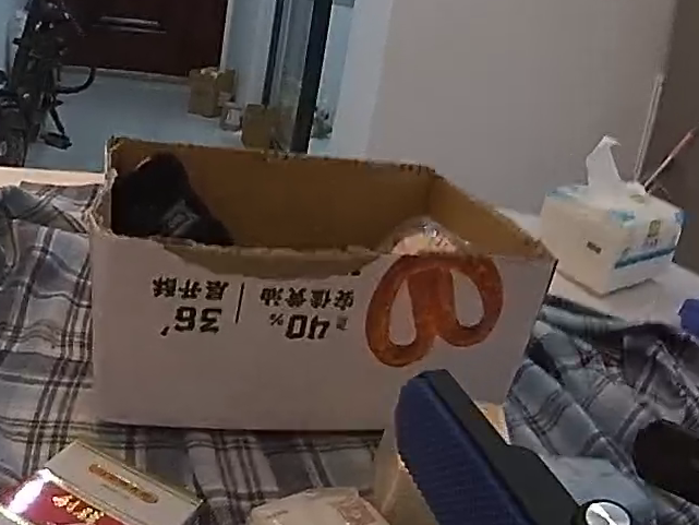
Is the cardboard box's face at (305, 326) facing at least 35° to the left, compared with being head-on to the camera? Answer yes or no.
No
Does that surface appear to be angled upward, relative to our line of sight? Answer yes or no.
No
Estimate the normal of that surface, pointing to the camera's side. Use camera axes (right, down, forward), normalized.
(0.30, 0.42, -0.86)
